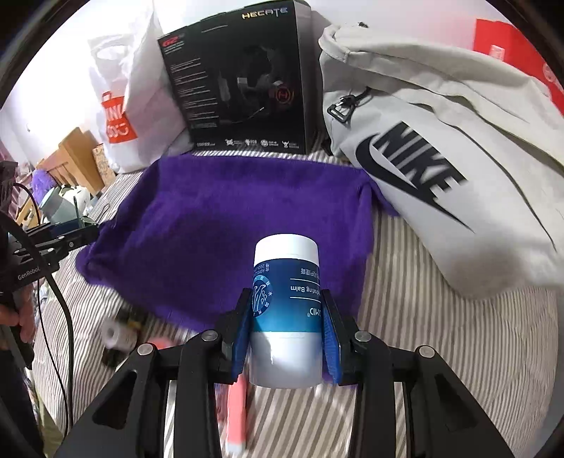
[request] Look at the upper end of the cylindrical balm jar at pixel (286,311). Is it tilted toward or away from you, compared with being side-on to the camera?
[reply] Away from me.
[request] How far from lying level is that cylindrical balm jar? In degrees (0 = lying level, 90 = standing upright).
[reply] 4 degrees.
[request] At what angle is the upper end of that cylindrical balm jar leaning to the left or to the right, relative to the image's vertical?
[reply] 0 degrees.
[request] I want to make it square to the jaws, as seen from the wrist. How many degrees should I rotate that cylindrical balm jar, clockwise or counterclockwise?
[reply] 0 degrees.
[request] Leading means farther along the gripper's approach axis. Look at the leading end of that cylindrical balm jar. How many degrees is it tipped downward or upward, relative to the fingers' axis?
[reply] 47 degrees upward.
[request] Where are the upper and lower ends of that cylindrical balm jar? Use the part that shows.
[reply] (287,234) and (286,388)
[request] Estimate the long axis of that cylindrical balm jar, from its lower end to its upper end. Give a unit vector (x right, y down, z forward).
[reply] x=0.01, y=-0.85, z=0.52
